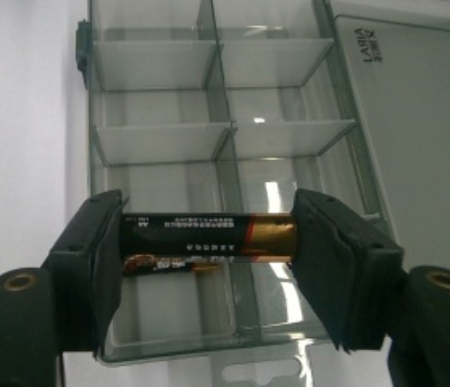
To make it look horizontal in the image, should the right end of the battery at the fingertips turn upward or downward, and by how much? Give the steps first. Ends: right (296, 243); left (120, 232)
Result: Turn it 3 deg upward
